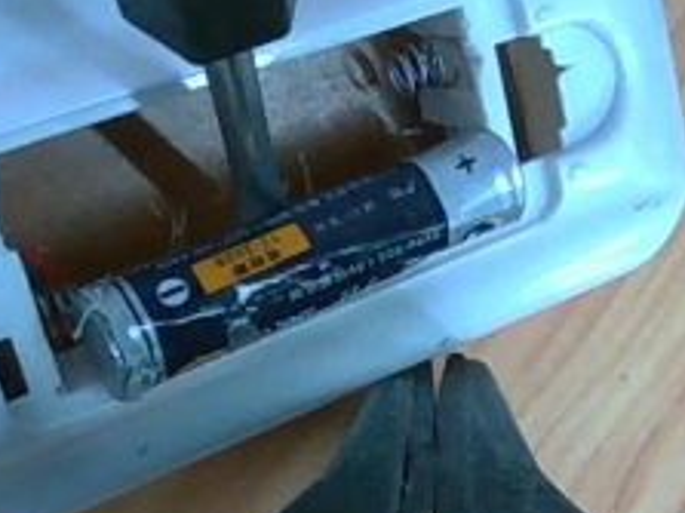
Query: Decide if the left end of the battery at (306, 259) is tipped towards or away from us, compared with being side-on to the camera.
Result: Towards.
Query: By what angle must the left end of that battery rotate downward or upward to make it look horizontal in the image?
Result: Turn it 24 deg up.
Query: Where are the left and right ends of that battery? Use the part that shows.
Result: (88, 358) and (518, 163)
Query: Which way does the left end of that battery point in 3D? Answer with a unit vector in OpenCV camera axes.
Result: (-0.84, 0.38, -0.38)
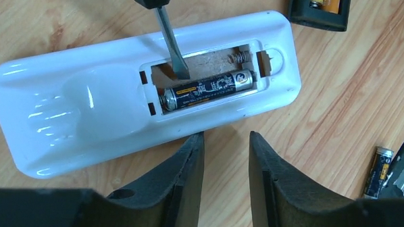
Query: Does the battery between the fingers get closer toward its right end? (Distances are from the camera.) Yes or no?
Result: No.
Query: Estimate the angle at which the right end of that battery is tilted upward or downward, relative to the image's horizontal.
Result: 17 deg up.
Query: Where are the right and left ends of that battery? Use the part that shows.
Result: (253, 76) and (160, 104)
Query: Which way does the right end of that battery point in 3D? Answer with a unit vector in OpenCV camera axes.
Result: (0.94, -0.30, 0.18)
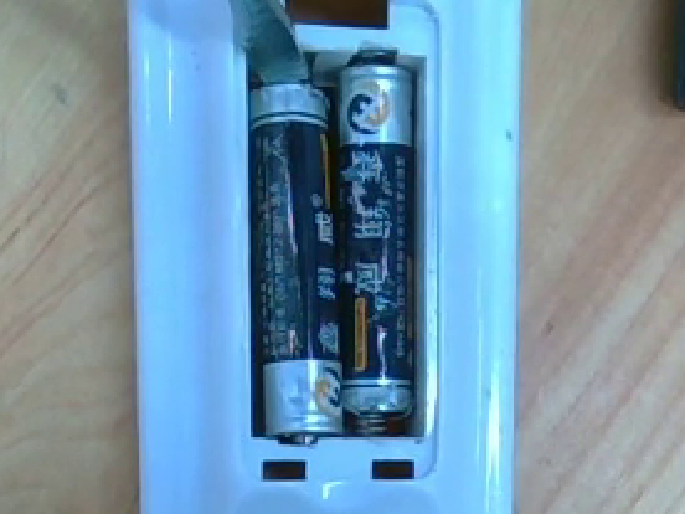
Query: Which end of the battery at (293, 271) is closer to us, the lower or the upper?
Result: Lower.
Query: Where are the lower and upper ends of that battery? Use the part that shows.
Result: (300, 443) and (287, 85)
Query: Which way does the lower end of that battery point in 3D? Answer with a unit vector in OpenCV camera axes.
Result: (0.03, 0.98, -0.18)
